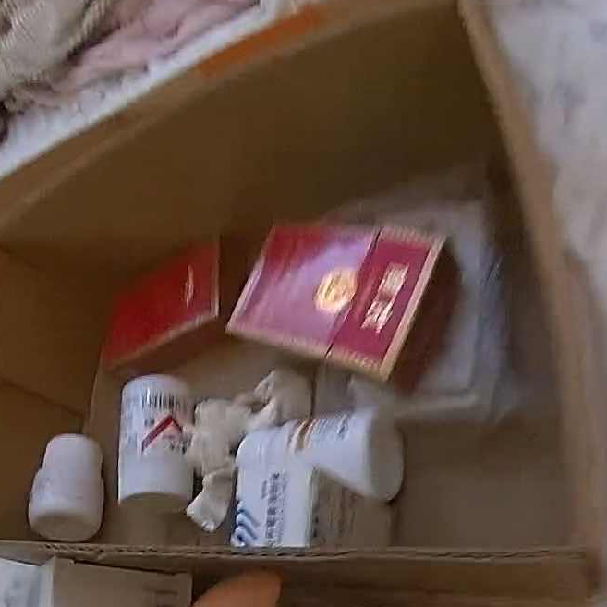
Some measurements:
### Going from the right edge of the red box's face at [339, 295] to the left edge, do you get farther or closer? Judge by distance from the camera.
farther

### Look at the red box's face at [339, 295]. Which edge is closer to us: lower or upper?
lower

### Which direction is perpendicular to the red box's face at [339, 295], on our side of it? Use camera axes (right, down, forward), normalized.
[-0.63, -0.43, -0.65]

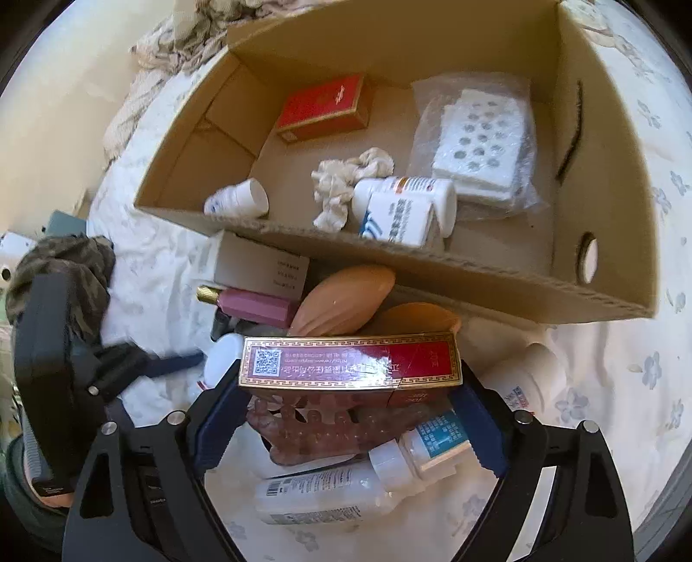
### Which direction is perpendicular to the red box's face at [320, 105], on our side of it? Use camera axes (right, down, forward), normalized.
[-0.44, -0.17, -0.88]

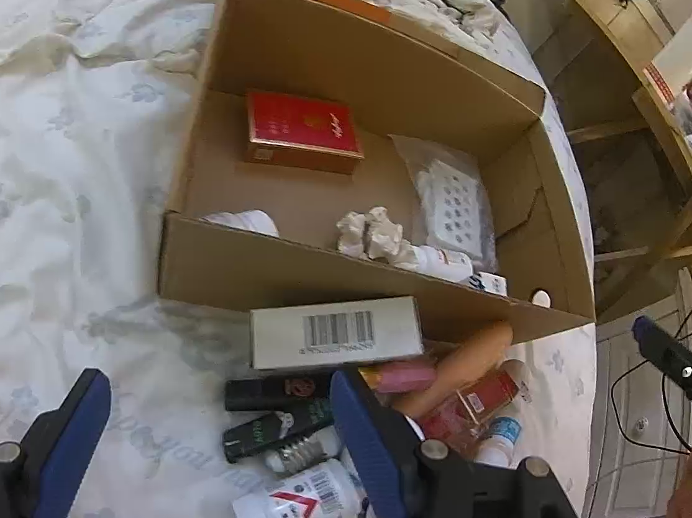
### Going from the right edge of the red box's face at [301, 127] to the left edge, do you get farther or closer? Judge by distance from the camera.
closer

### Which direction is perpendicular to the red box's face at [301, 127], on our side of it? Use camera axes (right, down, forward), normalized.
[0.45, -0.34, -0.83]

